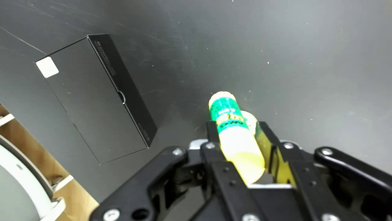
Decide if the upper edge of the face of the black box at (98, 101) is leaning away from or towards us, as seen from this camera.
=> Towards
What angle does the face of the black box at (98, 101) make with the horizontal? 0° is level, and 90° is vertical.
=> 0 degrees
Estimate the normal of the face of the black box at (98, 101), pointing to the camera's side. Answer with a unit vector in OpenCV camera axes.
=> (-0.04, 0.35, -0.94)
